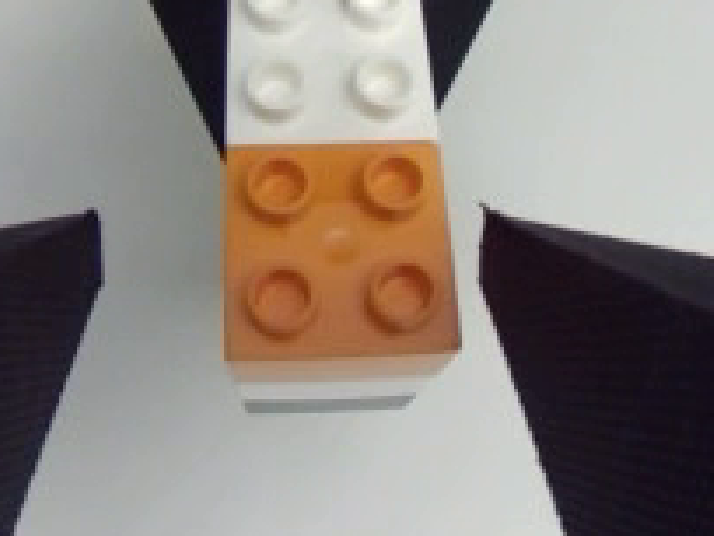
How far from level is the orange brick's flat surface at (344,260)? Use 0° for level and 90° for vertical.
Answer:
6°
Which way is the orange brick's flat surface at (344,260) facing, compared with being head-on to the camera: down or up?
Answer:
Up
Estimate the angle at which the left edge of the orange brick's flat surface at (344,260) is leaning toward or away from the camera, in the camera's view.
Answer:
4° toward the camera
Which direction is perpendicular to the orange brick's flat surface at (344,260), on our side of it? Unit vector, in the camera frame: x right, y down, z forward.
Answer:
[0.08, -0.30, -0.95]
